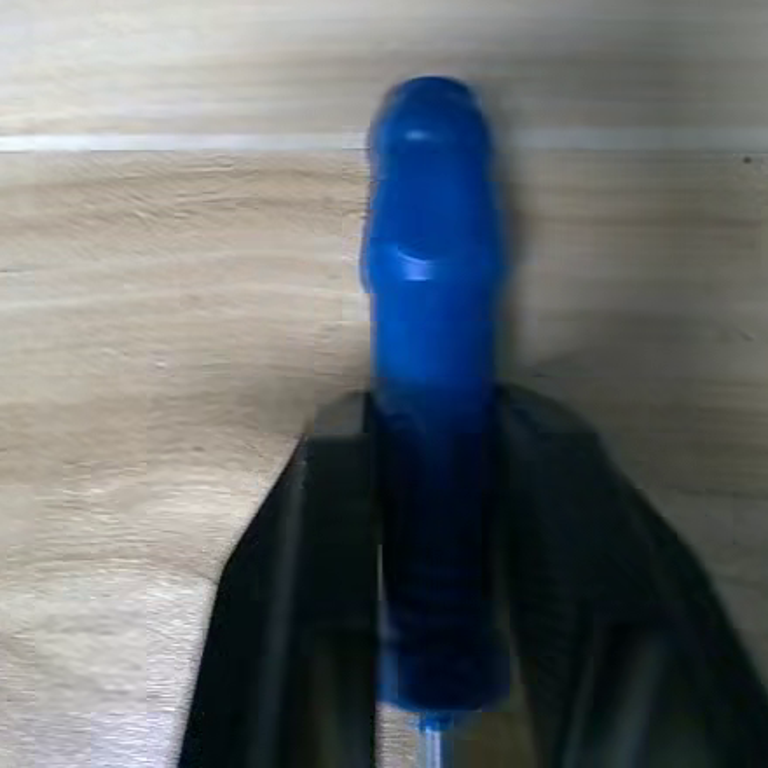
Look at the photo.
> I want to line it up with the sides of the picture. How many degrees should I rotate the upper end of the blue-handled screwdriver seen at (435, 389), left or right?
0°
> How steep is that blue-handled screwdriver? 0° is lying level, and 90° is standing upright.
12°
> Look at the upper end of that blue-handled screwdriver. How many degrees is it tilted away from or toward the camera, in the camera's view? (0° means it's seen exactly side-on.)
0°
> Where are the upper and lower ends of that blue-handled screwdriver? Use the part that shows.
(431, 77) and (437, 716)
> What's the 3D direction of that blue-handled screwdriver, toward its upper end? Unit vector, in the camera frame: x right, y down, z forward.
x=0.00, y=-1.00, z=0.01
